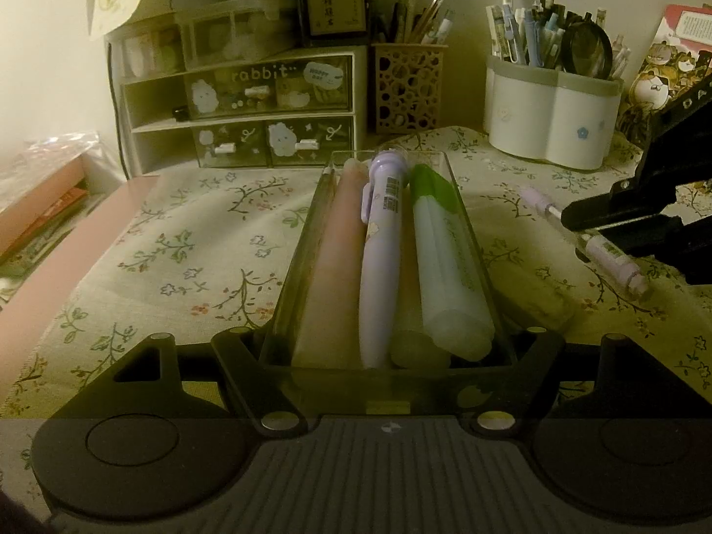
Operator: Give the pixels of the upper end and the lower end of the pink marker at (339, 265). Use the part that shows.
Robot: (356, 159) and (325, 371)
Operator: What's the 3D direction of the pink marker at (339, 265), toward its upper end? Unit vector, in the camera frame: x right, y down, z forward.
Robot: x=0.07, y=-0.69, z=0.72
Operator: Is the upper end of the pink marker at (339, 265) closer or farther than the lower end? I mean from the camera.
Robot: farther
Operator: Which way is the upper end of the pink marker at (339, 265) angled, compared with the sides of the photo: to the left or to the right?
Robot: right
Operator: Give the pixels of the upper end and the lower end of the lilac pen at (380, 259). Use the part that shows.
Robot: (388, 149) and (373, 369)
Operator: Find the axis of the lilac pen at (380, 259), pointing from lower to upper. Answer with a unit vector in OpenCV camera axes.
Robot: x=0.09, y=-0.69, z=0.72
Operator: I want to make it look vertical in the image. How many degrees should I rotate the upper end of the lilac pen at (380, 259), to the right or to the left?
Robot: turn it left by 4 deg
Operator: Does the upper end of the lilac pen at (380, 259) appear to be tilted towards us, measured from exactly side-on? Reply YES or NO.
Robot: NO
